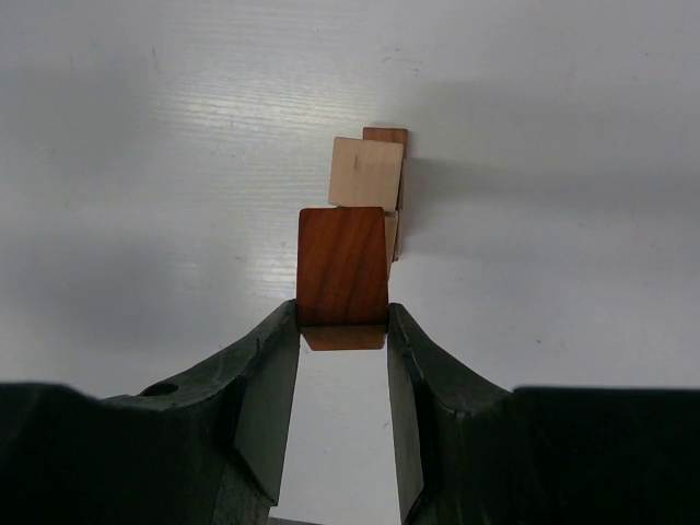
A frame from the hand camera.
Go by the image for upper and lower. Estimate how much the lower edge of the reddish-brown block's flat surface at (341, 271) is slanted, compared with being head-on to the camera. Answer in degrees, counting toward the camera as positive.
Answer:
16
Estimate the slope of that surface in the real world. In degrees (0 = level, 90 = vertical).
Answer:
32 degrees
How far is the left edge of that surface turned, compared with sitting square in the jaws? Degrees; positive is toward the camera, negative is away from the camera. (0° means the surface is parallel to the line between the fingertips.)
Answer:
2
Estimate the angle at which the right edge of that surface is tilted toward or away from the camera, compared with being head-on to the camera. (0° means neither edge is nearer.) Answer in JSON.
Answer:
{"direction": "toward", "degrees": 1}
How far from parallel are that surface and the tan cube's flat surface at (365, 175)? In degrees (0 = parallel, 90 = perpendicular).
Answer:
30 degrees
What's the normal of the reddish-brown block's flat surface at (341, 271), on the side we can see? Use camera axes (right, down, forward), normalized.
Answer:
(0.01, -0.29, -0.96)
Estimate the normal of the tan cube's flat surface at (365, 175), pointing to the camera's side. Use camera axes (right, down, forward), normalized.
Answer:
(-0.13, 0.20, -0.97)
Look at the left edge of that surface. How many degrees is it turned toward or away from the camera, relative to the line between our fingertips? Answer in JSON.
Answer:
{"direction": "away", "degrees": 6}
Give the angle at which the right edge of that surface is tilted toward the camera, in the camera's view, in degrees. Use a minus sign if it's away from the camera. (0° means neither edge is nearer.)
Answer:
6
